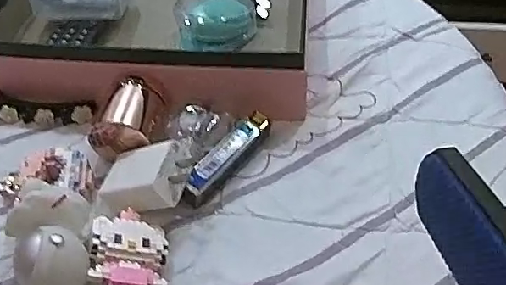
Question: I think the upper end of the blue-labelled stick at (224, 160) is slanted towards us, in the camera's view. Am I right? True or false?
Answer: false

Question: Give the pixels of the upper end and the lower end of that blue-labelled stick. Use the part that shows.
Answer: (265, 116) and (183, 203)

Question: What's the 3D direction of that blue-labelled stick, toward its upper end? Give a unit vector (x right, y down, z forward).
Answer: (0.57, -0.64, 0.52)

